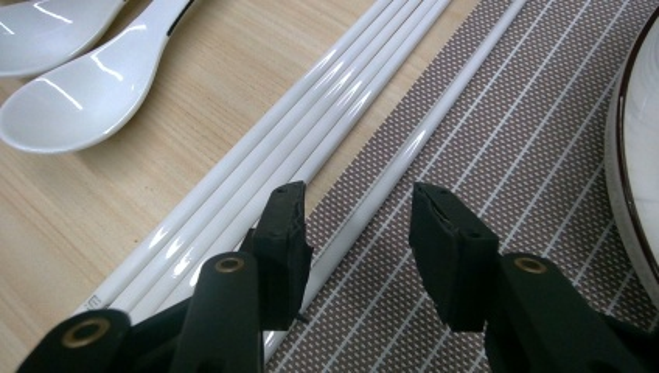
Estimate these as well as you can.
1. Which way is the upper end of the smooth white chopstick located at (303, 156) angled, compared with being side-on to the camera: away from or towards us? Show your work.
Ends: upper (447, 0); lower (161, 311)
Axis, lower to upper (right, down, forward): x=0.65, y=-0.74, z=0.17
Result: Away.
